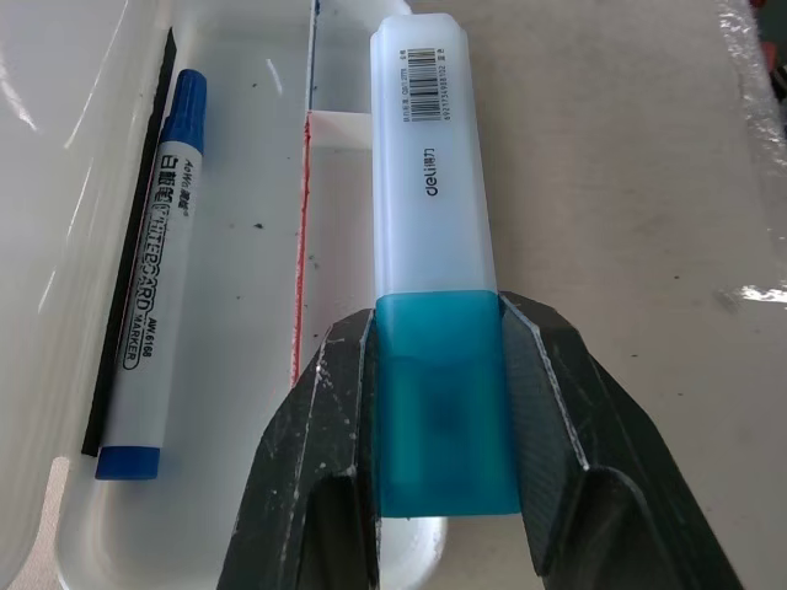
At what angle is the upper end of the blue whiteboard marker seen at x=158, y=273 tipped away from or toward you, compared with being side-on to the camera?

25 degrees away

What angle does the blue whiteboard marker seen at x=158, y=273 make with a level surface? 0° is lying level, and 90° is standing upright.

2 degrees

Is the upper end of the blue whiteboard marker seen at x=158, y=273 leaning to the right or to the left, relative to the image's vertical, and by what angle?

10 degrees right

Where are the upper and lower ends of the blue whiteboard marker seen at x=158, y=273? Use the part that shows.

x=195, y=71 and x=123, y=480

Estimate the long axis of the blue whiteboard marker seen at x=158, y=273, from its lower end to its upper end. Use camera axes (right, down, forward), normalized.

x=-0.01, y=-0.93, z=0.36

